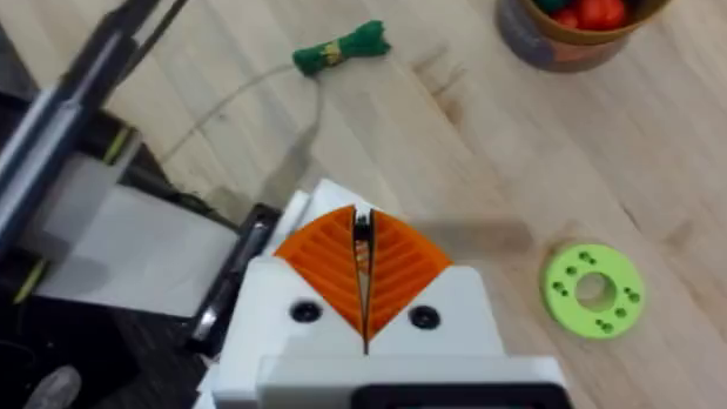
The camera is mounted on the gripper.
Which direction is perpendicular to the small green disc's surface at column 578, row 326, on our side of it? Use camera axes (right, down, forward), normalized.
x=-0.10, y=0.02, z=-1.00
